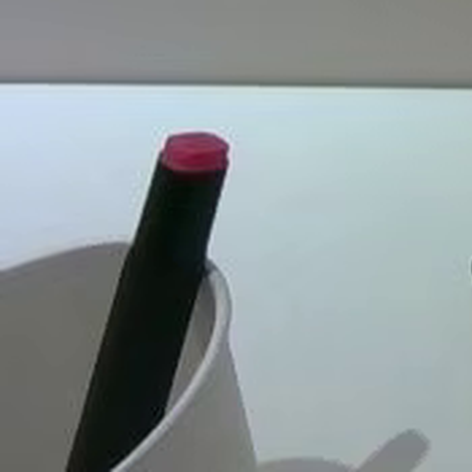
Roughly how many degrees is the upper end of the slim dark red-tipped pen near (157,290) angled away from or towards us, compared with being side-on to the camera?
towards by 24°
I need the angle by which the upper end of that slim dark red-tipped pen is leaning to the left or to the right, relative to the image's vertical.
right by 17°
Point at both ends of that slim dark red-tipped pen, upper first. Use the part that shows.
(203,133) and (101,471)
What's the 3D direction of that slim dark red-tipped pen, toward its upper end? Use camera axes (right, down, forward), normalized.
x=0.17, y=-0.91, z=-0.37
